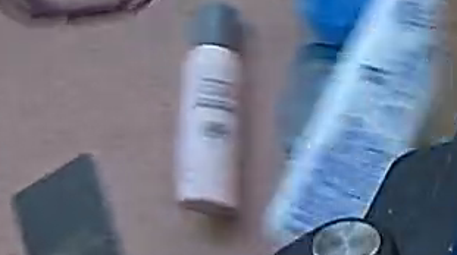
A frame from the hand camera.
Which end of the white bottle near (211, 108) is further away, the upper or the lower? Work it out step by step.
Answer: Ends: upper (220, 2); lower (206, 215)
Axis, lower to upper (right, down, forward): (0.08, -0.93, 0.36)
Result: The upper end.
